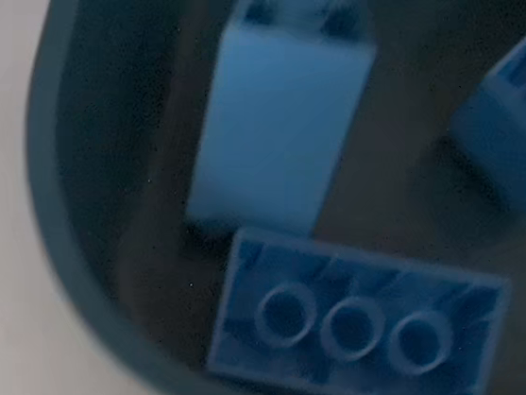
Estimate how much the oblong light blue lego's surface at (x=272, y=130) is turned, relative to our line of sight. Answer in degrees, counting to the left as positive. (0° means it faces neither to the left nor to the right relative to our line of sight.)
-1
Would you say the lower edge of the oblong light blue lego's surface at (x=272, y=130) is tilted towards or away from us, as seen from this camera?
away from us
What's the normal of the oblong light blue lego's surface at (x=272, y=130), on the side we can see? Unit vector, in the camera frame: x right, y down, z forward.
(0.01, 0.38, -0.93)
